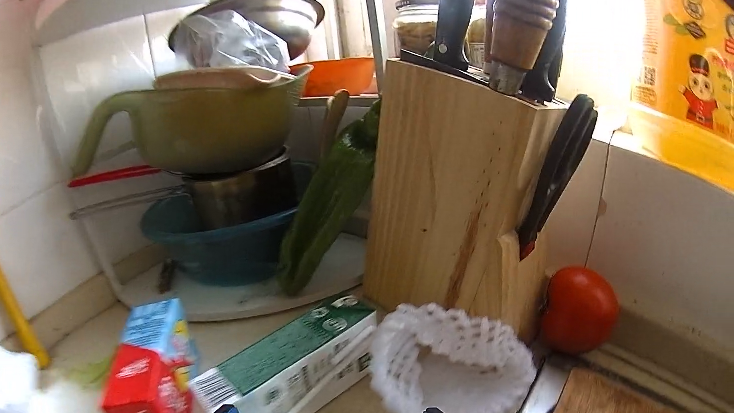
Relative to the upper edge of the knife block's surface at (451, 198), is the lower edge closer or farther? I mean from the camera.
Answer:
Farther
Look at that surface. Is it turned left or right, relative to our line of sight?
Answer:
Left
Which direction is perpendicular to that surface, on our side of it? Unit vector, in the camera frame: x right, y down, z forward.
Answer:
x=-0.72, y=0.30, z=-0.63
